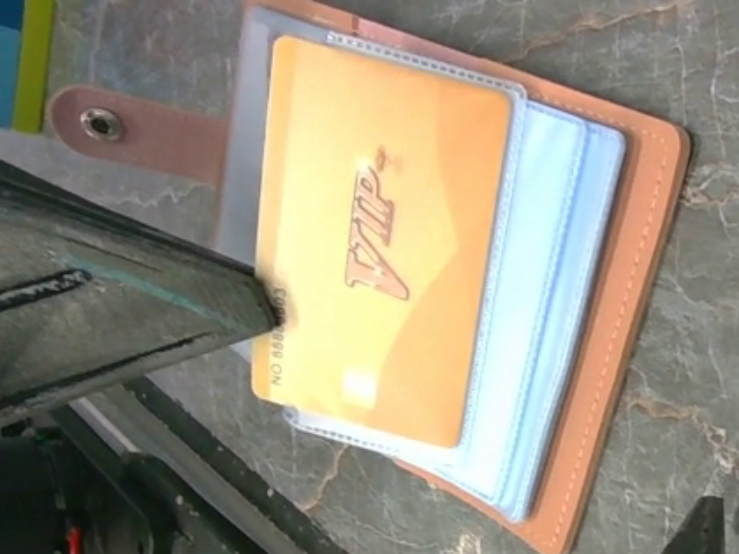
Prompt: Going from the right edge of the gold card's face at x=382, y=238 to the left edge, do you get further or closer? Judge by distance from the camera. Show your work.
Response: Normal (right, down, forward): x=-0.50, y=0.12, z=-0.86
Result: Further

